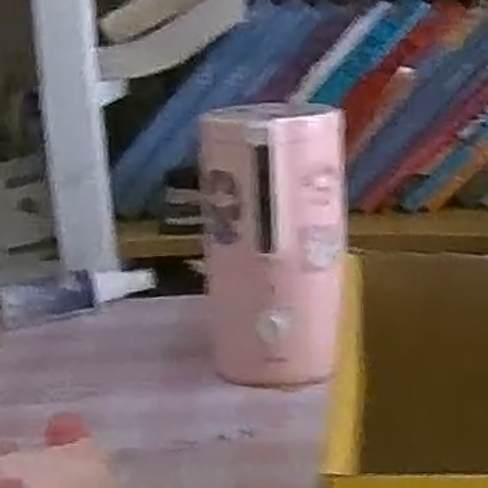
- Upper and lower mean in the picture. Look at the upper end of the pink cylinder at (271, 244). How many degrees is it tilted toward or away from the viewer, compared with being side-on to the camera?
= 15° toward.
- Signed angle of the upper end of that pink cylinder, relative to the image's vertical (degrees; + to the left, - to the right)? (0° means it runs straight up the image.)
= -2
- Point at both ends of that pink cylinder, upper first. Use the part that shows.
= (277, 104) and (267, 385)
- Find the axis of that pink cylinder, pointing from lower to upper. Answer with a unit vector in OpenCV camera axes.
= x=0.01, y=-0.97, z=-0.25
